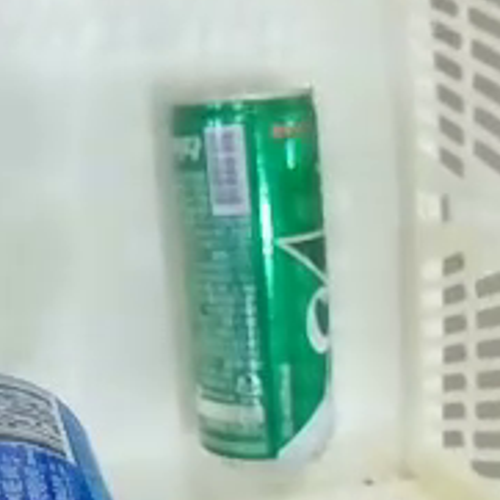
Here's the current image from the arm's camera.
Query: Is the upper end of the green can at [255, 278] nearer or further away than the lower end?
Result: Nearer
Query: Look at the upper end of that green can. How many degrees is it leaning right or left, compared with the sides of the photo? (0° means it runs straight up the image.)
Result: Left by 4°
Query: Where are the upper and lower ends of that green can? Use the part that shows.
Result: [240, 96] and [265, 459]
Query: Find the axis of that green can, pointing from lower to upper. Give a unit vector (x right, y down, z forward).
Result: [-0.07, -0.99, -0.15]
